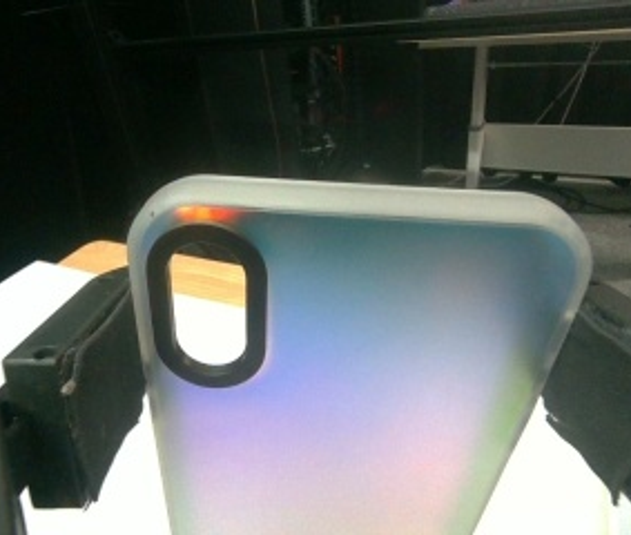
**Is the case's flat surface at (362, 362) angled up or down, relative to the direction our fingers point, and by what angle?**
down by 10 degrees

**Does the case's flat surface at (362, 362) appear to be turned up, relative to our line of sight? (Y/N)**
N

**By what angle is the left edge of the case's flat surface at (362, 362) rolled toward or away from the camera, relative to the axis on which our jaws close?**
away by 2 degrees

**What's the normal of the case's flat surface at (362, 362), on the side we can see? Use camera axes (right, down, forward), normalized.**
(0.02, 0.48, -0.88)

